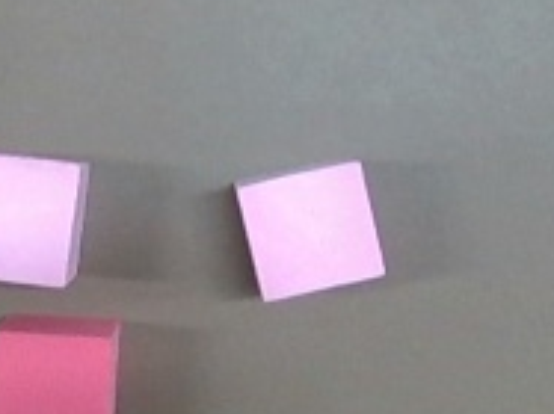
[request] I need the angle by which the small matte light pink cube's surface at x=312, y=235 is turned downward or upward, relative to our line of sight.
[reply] Down by 4 deg.
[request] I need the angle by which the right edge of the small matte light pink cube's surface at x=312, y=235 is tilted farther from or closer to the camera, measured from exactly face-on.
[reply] Farther by 3 deg.
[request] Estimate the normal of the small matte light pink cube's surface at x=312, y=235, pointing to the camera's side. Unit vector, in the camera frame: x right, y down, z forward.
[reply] (0.03, 0.05, -1.00)
